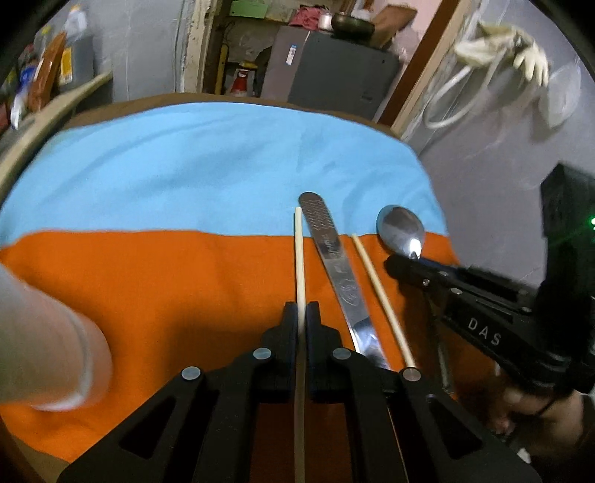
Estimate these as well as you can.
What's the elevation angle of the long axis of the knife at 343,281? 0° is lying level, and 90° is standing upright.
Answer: 2°.
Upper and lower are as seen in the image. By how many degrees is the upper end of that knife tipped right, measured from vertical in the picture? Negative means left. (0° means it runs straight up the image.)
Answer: -21
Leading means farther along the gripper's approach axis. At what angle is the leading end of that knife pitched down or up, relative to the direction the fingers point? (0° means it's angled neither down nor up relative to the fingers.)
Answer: Up by 46°.
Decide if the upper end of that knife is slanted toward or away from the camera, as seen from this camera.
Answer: Away.
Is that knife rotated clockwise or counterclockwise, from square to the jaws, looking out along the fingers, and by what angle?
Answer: Counterclockwise by 22°.
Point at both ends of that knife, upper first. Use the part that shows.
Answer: 307,191 and 376,372
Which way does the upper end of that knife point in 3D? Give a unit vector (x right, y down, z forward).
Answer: (-0.27, -0.83, 0.49)
